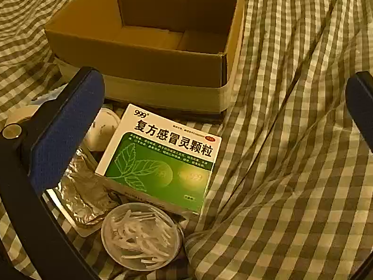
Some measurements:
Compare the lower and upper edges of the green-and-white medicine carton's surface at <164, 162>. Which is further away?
upper
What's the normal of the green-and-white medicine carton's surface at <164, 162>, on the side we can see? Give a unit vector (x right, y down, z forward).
[0.13, -0.34, -0.93]
